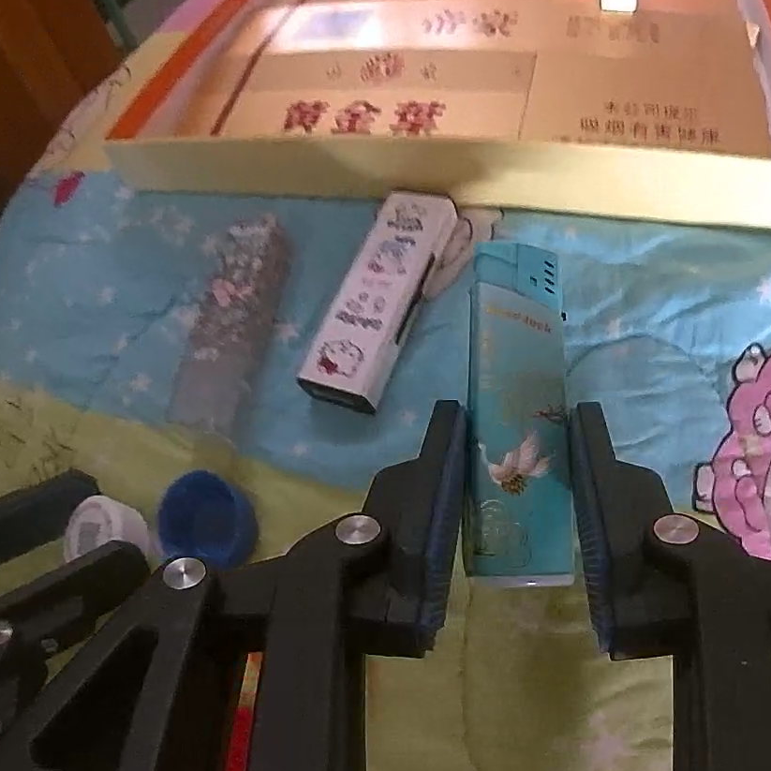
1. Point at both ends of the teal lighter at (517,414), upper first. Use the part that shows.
(515,241) and (519,586)
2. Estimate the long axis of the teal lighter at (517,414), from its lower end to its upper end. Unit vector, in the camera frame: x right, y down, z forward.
[0.10, -0.91, 0.39]
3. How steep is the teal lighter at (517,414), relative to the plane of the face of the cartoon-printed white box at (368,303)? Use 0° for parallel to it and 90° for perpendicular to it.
1 degree
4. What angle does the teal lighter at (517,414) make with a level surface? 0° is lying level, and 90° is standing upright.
1 degree
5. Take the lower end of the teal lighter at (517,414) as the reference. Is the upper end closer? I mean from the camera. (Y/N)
N
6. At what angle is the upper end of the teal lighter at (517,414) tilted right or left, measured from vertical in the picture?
1 degree left
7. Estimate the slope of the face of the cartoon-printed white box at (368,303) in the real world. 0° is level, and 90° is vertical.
2 degrees
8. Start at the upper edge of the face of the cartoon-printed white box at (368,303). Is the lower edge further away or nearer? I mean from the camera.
nearer
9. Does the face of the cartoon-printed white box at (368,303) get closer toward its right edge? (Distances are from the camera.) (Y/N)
Y
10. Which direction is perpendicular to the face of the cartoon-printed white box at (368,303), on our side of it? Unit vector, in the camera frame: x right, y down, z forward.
[-0.29, -0.41, -0.86]
